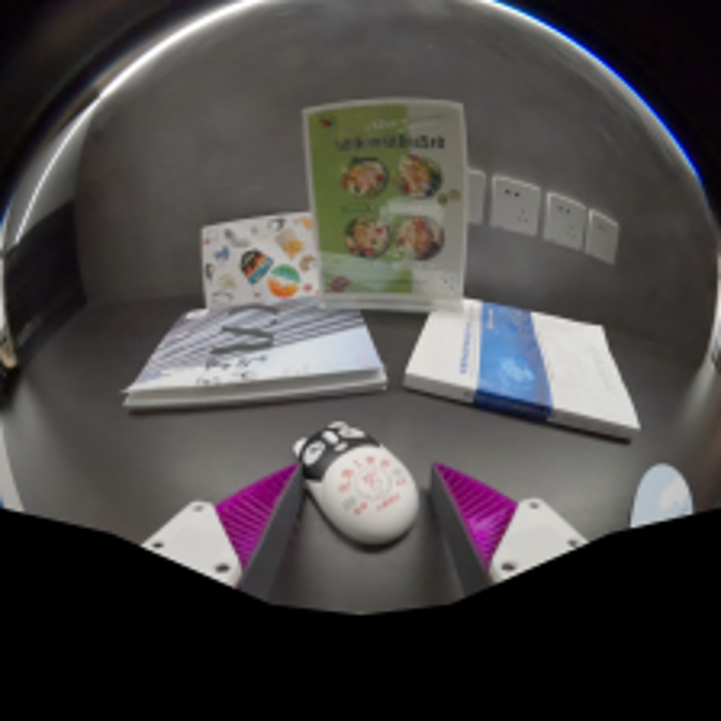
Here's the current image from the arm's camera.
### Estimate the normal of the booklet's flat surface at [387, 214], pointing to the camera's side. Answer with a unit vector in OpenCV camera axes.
[-0.15, 0.55, -0.82]

